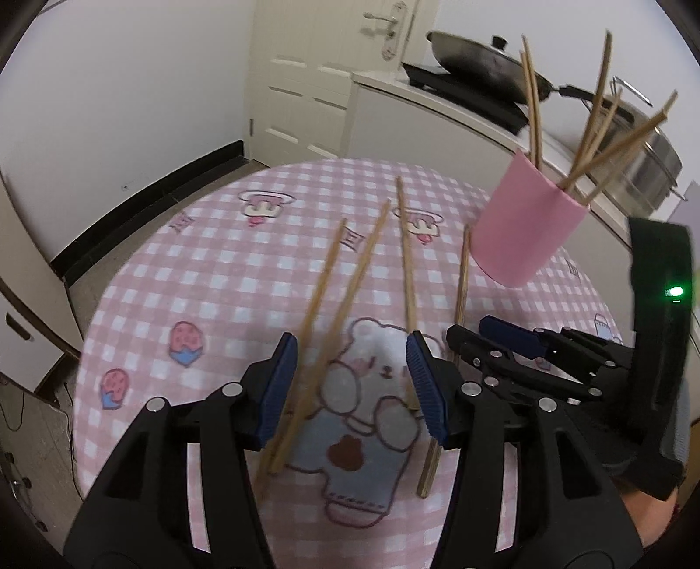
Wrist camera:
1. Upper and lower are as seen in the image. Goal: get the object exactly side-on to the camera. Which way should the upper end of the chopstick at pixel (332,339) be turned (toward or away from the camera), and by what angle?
turn it toward the camera by 35°
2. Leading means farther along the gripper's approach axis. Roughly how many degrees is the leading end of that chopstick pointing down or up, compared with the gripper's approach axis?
up by 32°
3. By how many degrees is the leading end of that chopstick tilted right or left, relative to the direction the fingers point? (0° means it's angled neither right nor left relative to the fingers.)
right by 21°
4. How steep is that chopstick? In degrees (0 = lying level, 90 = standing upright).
0°
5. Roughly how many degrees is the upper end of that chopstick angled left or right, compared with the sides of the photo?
right by 23°
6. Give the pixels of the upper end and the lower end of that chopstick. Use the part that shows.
(388,200) and (274,474)
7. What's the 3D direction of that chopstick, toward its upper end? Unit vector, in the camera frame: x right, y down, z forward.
x=0.31, y=-0.73, z=0.61
